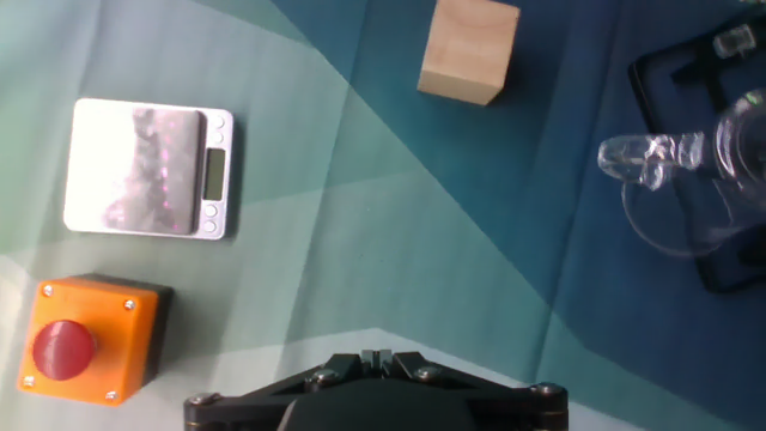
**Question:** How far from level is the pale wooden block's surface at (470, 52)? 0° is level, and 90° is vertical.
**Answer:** 2°

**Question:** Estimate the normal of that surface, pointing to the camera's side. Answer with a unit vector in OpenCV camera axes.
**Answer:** [-0.02, -0.01, -1.00]

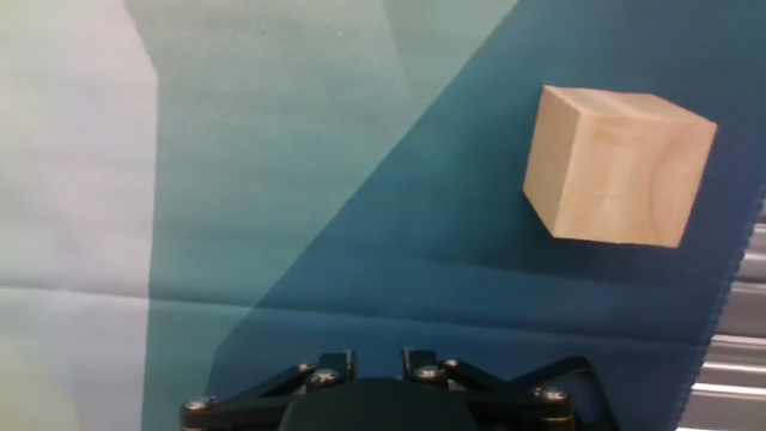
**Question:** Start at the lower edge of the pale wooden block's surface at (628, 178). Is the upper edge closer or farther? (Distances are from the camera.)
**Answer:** Closer

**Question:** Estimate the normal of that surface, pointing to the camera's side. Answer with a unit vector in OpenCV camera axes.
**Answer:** [-0.01, 0.37, -0.93]

